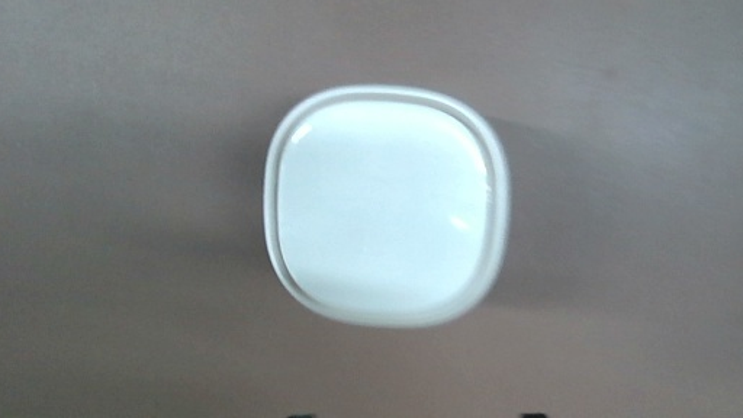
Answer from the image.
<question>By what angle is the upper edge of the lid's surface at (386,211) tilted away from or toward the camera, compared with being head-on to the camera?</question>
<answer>toward by 9°</answer>
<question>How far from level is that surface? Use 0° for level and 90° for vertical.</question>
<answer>1°</answer>
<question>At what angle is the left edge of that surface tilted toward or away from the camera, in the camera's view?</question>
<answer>away by 8°</answer>
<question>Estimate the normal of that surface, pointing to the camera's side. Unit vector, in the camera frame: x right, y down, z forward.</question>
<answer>(-0.16, 0.15, -0.98)</answer>
